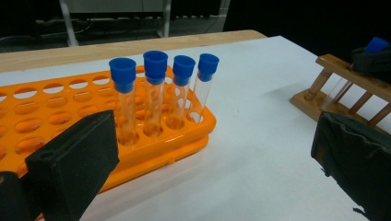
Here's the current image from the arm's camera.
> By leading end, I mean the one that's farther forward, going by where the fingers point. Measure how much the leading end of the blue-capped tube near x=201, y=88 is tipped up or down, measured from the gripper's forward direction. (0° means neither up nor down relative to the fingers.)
down by 66°
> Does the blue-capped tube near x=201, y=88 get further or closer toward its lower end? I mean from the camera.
further
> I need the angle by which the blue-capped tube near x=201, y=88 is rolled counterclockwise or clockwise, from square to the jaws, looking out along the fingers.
clockwise by 11°
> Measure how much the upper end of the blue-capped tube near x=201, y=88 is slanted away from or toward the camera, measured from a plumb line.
0°
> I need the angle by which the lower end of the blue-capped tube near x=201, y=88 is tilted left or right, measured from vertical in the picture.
left by 14°
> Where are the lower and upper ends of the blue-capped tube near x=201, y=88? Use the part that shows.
x=193, y=121 and x=210, y=54
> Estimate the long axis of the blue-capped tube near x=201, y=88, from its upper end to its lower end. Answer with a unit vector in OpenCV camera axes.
x=-0.18, y=0.73, z=0.66
